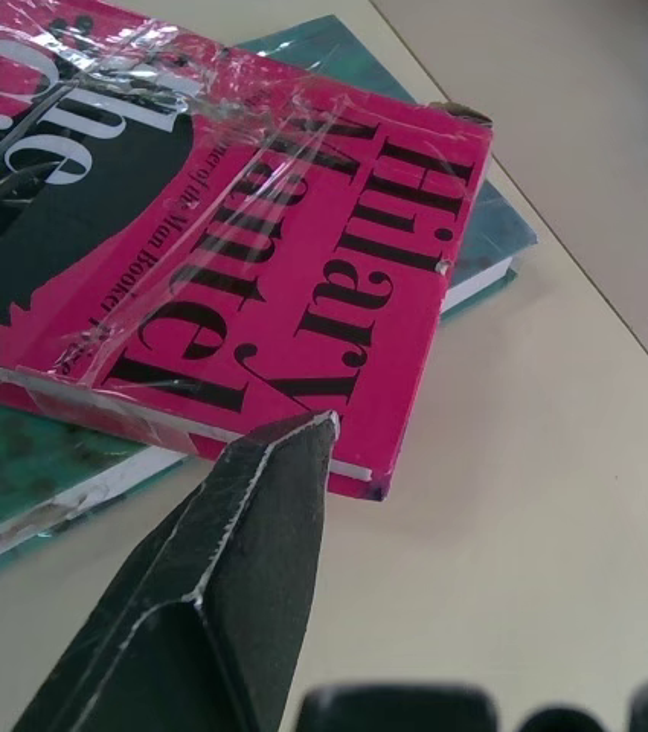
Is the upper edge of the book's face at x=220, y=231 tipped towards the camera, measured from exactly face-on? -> no
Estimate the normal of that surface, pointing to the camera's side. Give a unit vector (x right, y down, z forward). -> [0.05, -0.44, -0.90]
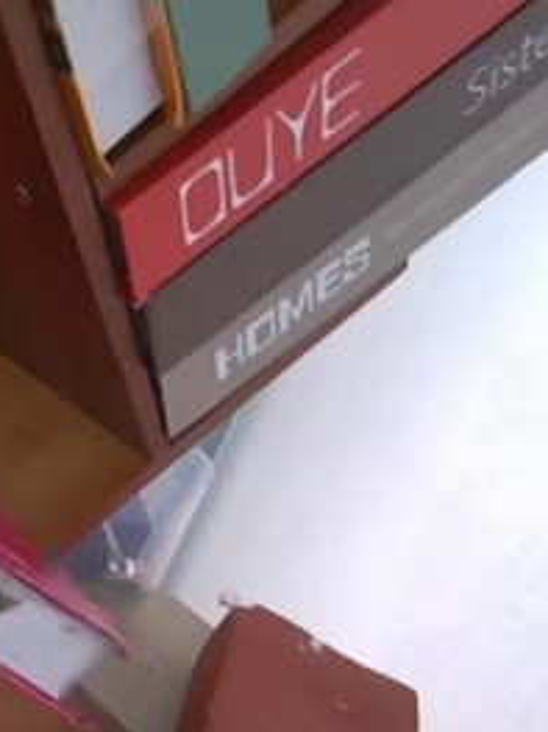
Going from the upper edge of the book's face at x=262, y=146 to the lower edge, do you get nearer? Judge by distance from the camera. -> no
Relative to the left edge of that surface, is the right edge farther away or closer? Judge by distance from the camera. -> farther away
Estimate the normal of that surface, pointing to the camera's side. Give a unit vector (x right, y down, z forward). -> [0.71, 0.47, -0.52]
